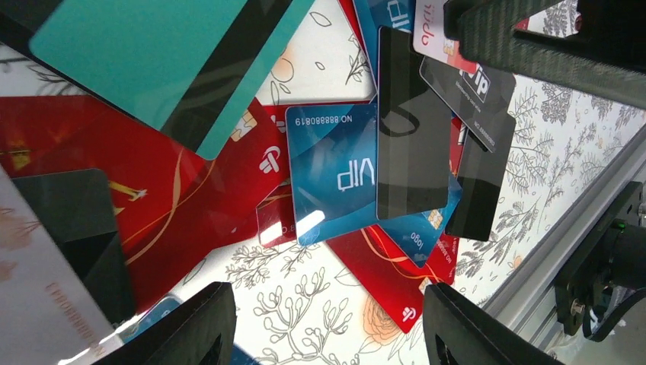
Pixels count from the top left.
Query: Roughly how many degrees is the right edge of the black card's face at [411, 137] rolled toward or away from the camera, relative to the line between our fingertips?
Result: 36° away
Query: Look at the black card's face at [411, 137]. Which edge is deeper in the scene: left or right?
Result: Right
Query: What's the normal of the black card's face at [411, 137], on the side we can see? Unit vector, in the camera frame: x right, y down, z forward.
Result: (0.57, 0.09, -0.82)
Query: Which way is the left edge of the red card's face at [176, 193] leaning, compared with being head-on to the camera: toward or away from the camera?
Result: Toward
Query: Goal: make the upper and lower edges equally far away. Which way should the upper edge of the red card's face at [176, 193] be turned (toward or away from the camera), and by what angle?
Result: Turn it 10° away from the camera
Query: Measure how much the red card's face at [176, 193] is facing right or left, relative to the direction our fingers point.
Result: 36° right
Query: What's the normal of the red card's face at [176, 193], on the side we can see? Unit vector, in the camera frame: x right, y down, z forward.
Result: (0.56, 0.14, -0.81)
